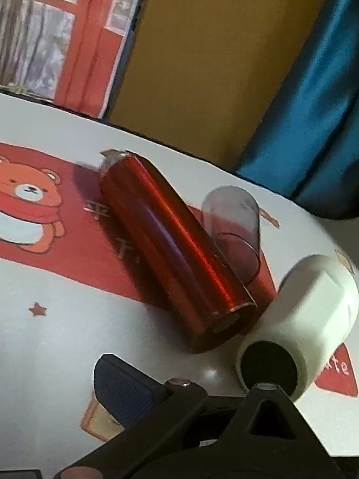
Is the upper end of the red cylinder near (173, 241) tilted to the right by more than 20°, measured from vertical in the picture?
nope
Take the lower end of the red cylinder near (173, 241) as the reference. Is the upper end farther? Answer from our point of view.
yep
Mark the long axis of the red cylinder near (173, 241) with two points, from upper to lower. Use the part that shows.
(109, 149) and (229, 338)
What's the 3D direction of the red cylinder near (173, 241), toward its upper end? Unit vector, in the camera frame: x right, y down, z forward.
[-0.49, -0.71, 0.50]
